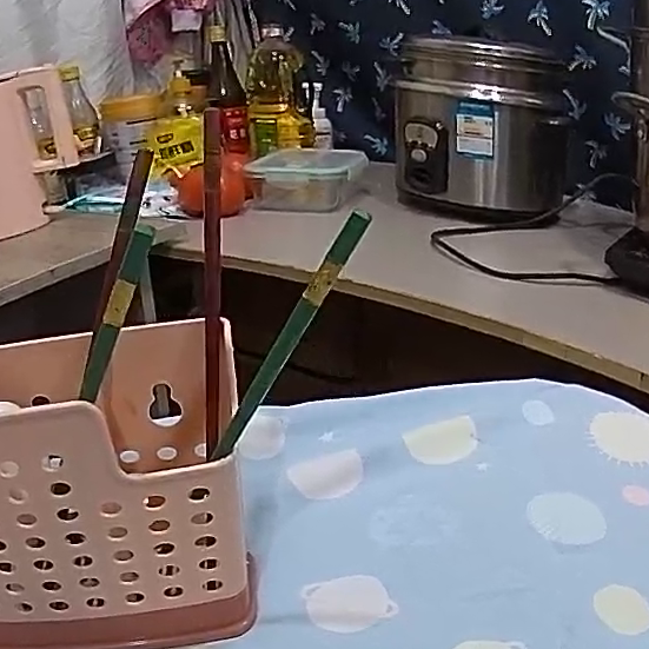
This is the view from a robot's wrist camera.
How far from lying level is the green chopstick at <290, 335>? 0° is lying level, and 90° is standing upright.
59°
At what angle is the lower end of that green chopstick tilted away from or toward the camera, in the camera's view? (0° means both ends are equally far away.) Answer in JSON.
{"direction": "away", "degrees": 27}
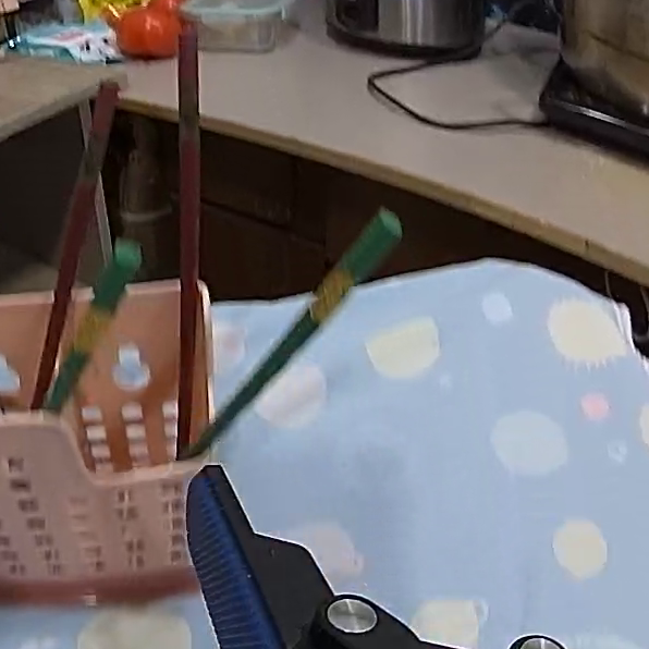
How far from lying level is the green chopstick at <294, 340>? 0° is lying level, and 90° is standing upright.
58°
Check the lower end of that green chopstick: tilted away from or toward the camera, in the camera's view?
away
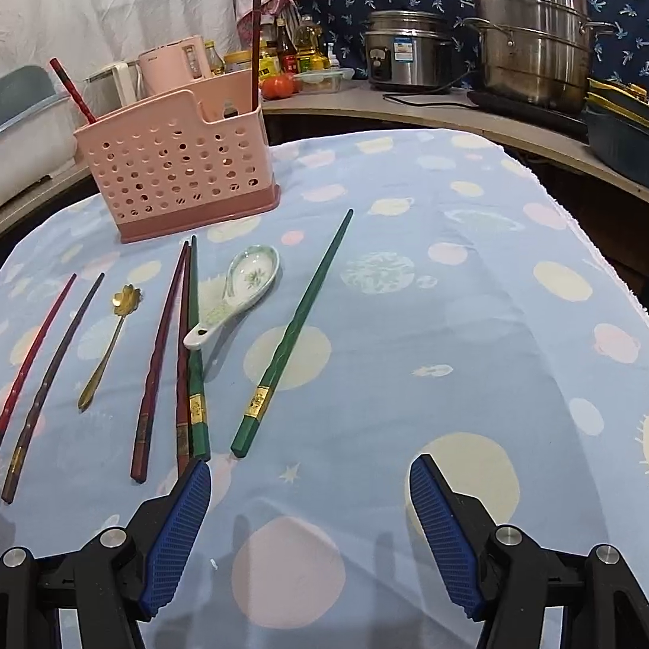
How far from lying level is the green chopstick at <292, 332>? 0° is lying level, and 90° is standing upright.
1°
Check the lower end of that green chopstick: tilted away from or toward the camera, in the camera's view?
toward
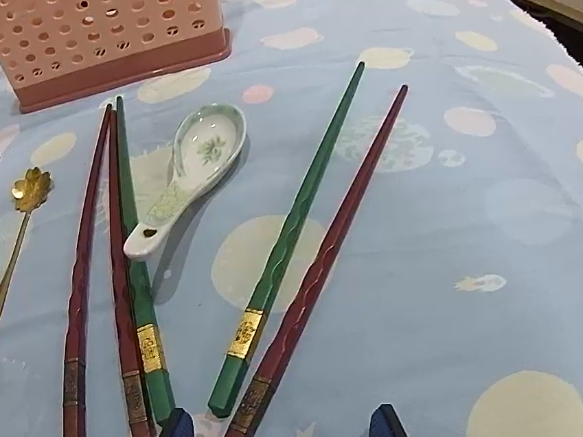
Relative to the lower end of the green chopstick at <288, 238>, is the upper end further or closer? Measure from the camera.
further
